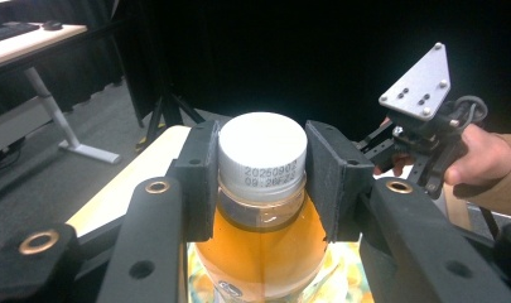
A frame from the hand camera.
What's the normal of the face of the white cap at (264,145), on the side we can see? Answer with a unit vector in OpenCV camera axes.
x=0.02, y=-0.75, z=-0.66
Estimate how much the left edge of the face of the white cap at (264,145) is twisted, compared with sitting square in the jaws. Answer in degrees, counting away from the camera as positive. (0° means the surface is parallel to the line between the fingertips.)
0
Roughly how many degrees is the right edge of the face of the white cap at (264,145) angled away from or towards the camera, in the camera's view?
away by 4 degrees
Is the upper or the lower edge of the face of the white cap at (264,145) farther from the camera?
upper
